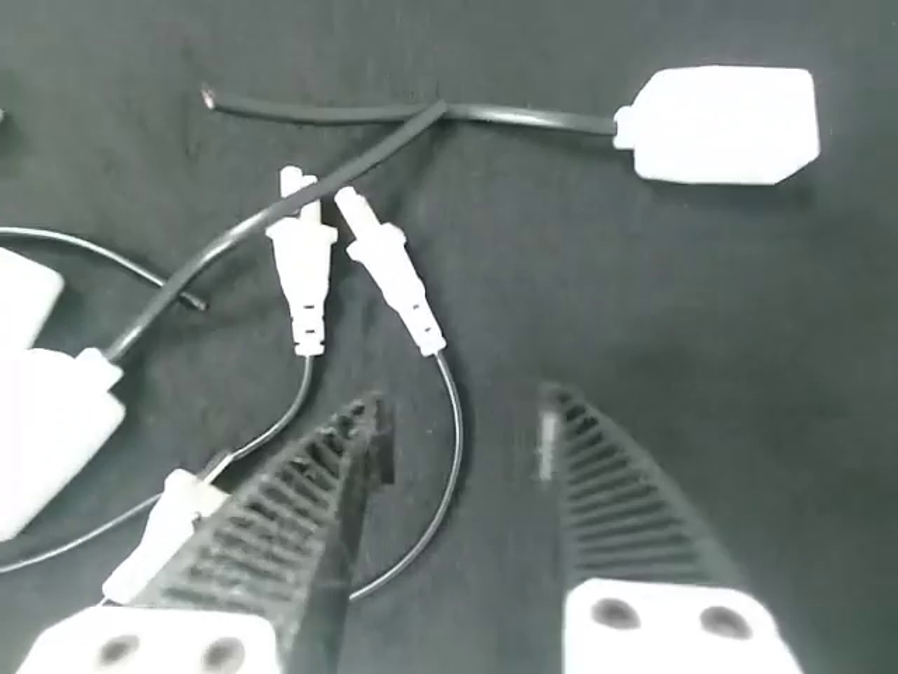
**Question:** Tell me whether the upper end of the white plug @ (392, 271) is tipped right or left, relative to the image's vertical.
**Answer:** left

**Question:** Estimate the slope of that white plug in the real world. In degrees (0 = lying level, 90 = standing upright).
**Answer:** 5°

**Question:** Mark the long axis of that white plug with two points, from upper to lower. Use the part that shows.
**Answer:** (346, 186) and (437, 352)

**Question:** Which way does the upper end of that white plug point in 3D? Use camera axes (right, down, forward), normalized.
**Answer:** (-0.48, -0.88, 0.03)

